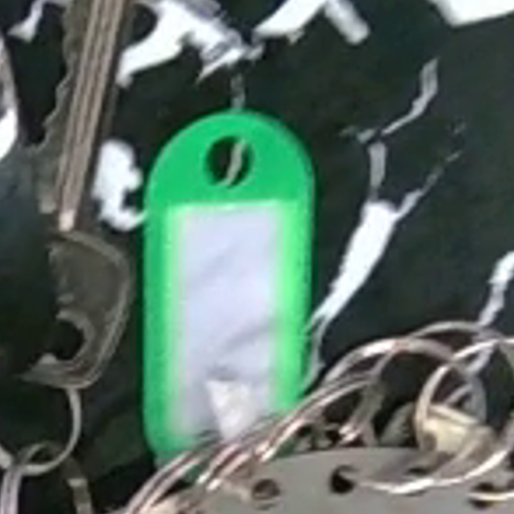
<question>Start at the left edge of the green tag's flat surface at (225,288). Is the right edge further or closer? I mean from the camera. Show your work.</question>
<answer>Normal (right, down, forward): x=0.26, y=0.05, z=-0.96
Result: further</answer>
